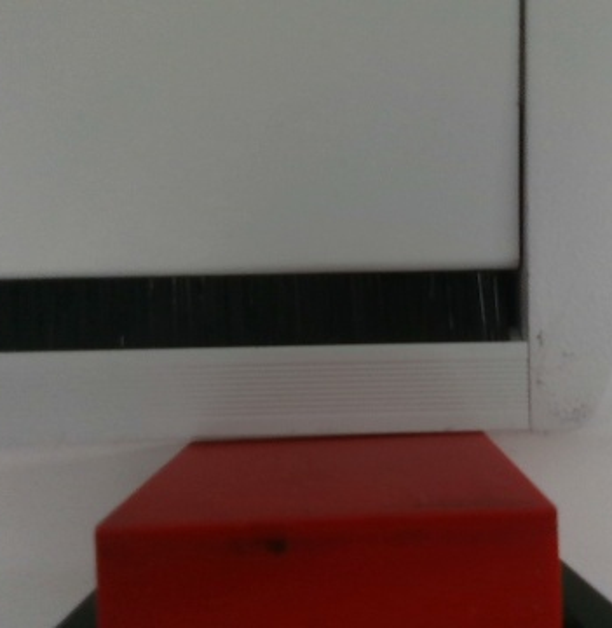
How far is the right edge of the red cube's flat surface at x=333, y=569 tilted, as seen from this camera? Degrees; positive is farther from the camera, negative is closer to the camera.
0

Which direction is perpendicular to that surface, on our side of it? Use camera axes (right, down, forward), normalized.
(-0.04, -0.06, -1.00)

